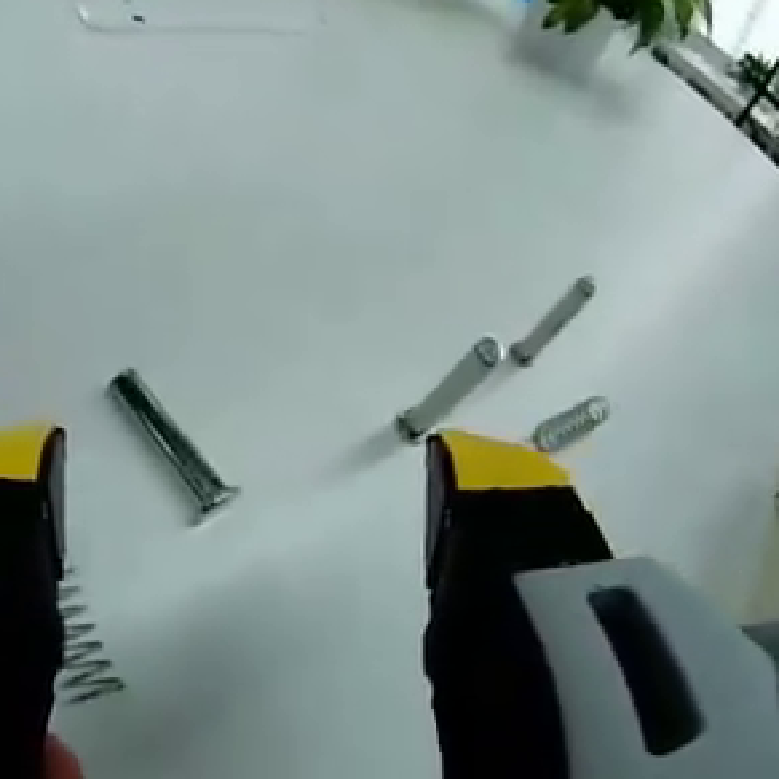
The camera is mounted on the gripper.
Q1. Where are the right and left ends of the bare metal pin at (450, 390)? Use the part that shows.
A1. (498, 342) and (401, 436)

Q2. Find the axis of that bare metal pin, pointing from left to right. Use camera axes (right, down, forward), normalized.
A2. x=0.46, y=-0.51, z=-0.73

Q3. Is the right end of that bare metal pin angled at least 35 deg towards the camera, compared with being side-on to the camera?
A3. Yes.

